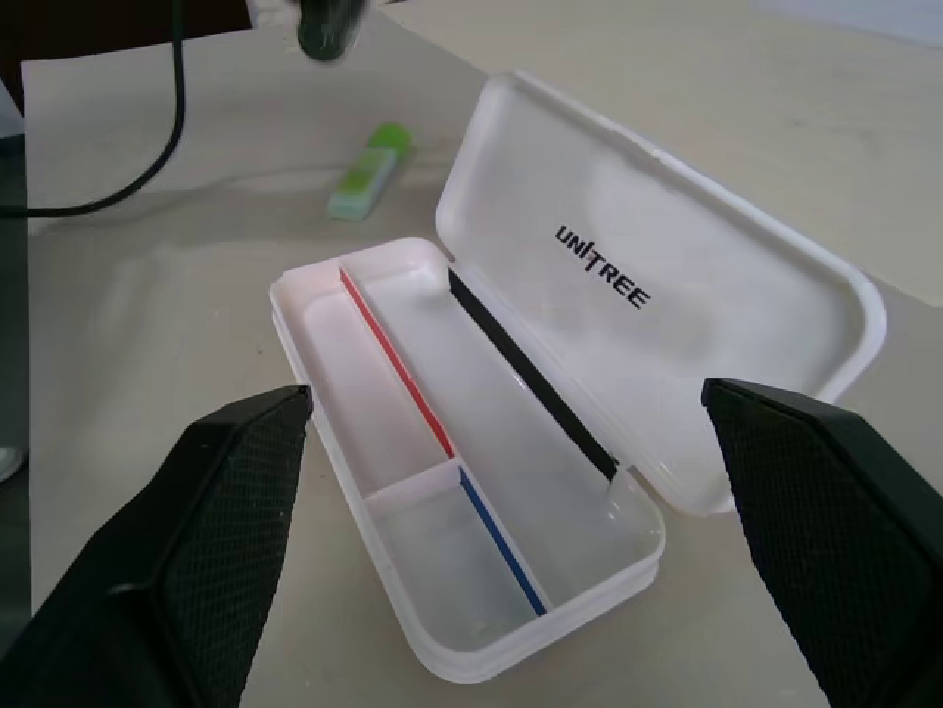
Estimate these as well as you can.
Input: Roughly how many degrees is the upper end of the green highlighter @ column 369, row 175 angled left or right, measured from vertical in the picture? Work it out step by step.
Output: Ends: upper column 402, row 126; lower column 337, row 223
Result: 34° right.
